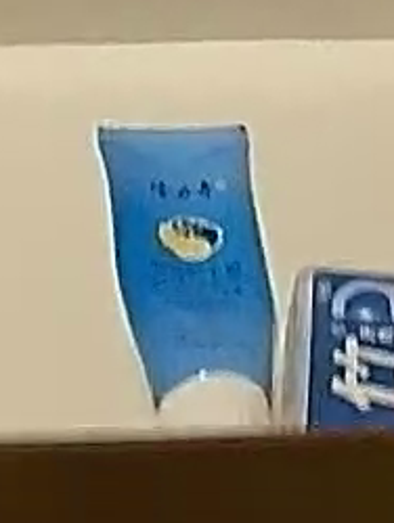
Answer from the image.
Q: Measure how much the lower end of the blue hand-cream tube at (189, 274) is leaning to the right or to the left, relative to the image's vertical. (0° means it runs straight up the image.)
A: 8° right
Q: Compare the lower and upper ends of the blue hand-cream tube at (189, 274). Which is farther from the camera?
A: upper
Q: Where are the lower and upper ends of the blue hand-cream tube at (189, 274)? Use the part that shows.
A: (212, 433) and (165, 116)
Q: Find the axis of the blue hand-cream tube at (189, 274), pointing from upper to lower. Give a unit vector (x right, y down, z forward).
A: (0.10, 0.64, -0.76)
